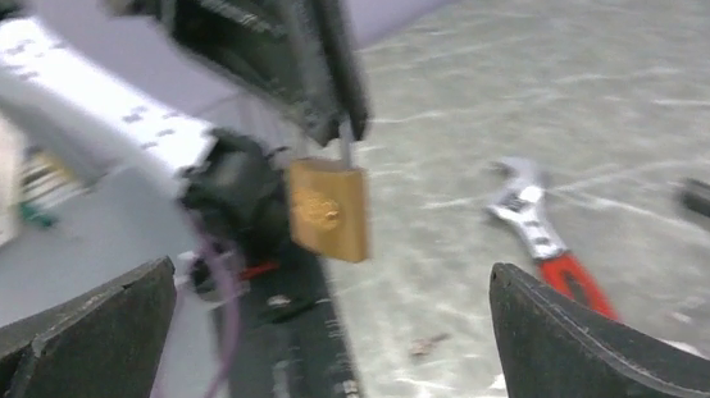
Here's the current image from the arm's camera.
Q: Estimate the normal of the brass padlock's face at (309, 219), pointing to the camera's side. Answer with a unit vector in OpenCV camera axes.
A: x=-0.65, y=0.26, z=-0.71
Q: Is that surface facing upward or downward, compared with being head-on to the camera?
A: Down.
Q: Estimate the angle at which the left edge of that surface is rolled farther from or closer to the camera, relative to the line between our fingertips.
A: 41° farther.
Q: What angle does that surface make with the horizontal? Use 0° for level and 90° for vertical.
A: 54°.
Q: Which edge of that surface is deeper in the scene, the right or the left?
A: Left.
